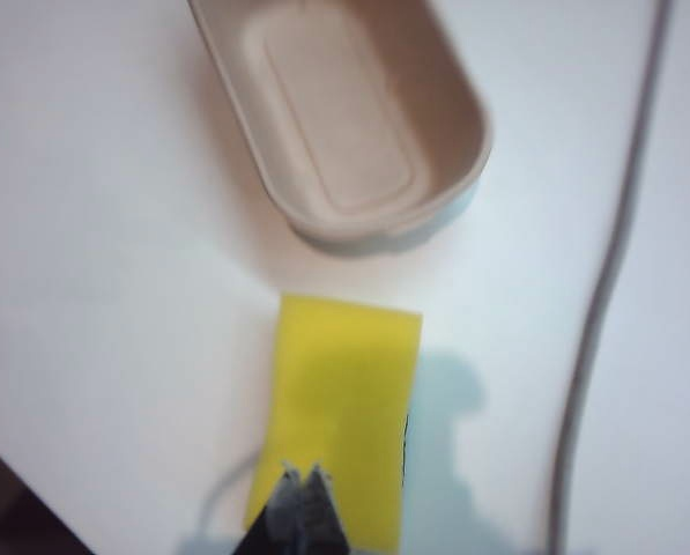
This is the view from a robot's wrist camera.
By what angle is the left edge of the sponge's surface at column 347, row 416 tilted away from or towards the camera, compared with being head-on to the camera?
away from the camera by 6°
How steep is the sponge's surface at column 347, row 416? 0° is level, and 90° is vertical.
4°
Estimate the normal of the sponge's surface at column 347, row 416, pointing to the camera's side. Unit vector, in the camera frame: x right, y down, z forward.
(-0.11, -0.27, -0.96)
